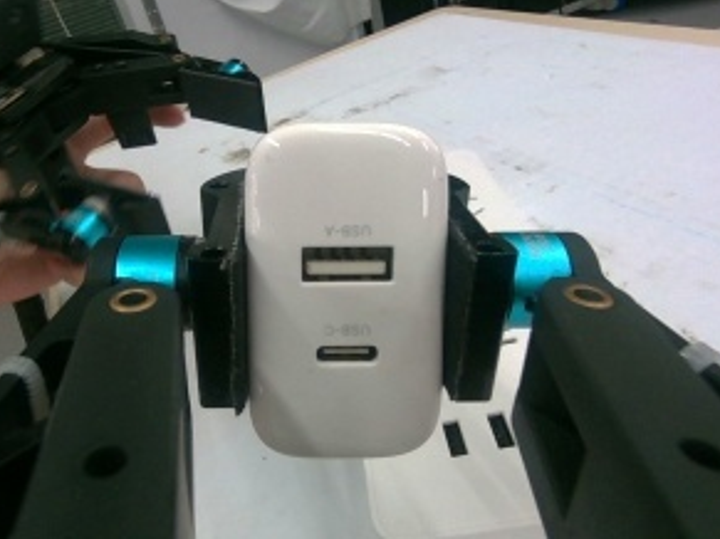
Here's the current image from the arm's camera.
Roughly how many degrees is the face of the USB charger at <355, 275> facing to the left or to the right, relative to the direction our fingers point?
to the left by 2 deg

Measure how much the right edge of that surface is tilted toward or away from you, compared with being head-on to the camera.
away from me by 6 deg

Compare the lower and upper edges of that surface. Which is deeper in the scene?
the lower edge

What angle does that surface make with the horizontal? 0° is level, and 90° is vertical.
64 deg

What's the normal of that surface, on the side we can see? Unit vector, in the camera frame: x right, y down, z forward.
[0.10, 0.17, -0.98]

